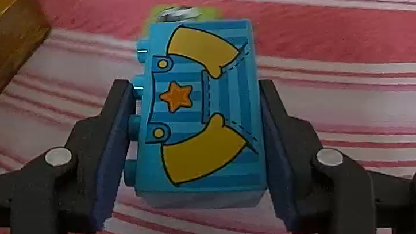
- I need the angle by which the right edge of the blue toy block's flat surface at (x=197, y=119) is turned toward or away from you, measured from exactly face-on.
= 4° toward
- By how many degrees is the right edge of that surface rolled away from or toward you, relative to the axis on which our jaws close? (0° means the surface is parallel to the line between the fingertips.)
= 4° toward
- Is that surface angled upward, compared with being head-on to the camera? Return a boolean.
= true
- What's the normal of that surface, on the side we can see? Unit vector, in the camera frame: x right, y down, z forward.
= x=-0.03, y=-0.41, z=-0.91
